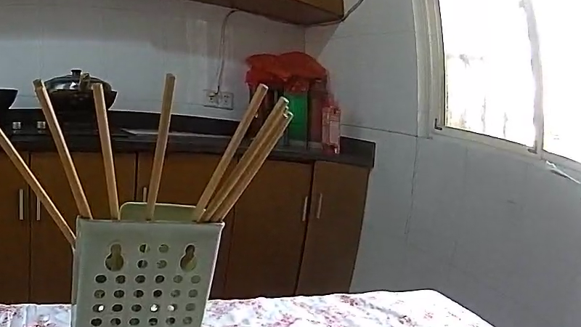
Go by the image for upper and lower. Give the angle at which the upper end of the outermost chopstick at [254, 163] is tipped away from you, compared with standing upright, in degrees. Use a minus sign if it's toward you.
-1
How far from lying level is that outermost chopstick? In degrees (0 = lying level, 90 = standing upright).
63°
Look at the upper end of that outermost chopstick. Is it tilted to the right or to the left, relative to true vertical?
to the right
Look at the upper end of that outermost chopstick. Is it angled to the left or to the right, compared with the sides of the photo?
to the right
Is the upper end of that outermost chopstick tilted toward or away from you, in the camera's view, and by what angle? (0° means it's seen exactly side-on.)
4° toward me
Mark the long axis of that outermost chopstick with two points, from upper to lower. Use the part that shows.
[290, 102] and [214, 224]
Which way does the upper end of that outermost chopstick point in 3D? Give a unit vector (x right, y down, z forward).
[0.57, -0.82, -0.01]
